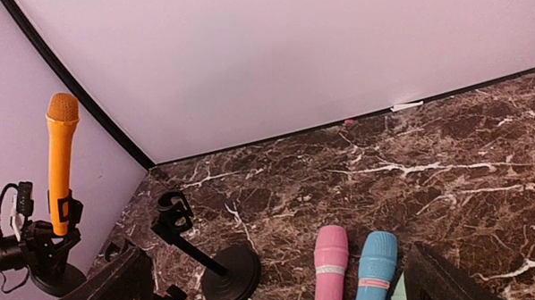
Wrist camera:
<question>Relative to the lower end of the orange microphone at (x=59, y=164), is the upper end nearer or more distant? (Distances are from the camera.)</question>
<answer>Nearer</answer>
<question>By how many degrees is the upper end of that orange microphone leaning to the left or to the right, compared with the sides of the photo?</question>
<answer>2° right</answer>
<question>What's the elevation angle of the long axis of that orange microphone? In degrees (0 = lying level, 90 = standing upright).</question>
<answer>36°</answer>
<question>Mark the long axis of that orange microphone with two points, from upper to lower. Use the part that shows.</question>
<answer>(x=65, y=93) and (x=60, y=236)</answer>
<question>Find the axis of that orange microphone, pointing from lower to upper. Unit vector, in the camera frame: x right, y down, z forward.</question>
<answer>(0.32, -0.89, -0.33)</answer>
